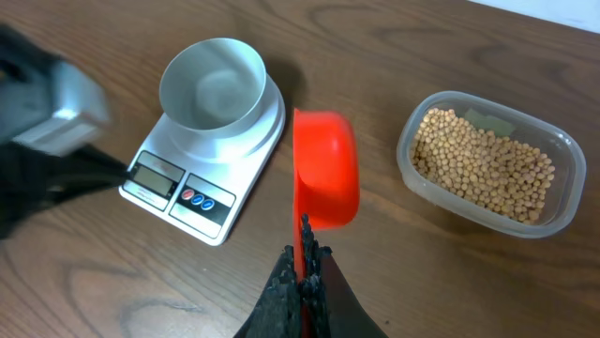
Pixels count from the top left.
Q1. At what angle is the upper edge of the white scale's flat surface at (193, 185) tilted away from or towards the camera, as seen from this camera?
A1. away from the camera by 12 deg

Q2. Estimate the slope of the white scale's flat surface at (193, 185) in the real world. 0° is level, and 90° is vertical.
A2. 6 deg

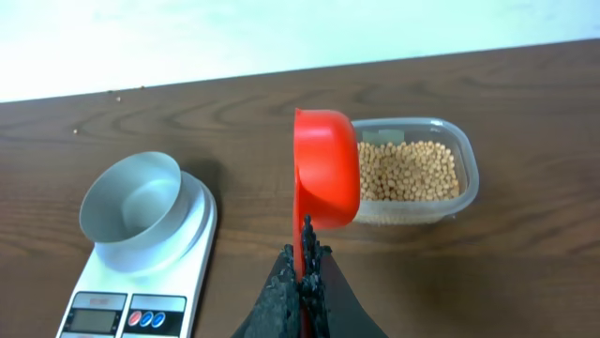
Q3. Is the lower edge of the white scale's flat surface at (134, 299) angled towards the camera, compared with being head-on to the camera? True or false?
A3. true

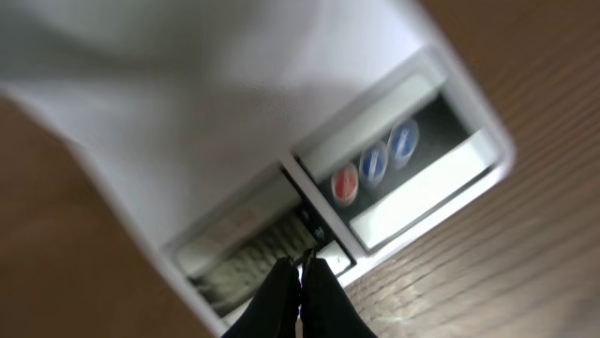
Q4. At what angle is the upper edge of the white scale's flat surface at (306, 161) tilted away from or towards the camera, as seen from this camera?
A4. towards the camera by 5 deg

